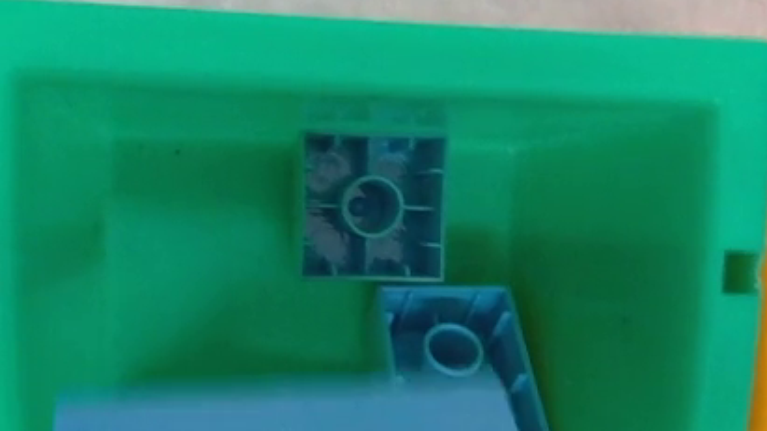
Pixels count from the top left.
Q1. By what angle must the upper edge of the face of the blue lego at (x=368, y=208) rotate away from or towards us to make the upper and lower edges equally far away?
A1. turn it 2 degrees away from us

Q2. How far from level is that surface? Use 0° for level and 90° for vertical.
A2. 4 degrees

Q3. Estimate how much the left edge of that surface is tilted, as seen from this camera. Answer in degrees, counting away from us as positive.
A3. -8

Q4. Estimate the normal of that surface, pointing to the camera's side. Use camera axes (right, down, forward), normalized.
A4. (0.15, 0.05, -0.99)

